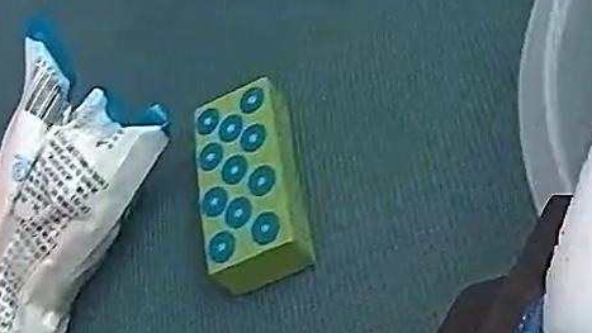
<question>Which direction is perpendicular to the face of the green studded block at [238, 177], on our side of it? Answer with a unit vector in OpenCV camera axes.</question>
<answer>[-0.46, -0.50, -0.74]</answer>
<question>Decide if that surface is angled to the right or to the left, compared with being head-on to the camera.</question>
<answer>left</answer>
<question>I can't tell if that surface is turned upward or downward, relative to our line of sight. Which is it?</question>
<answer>up</answer>
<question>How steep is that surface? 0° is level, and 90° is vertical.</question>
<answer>1°</answer>
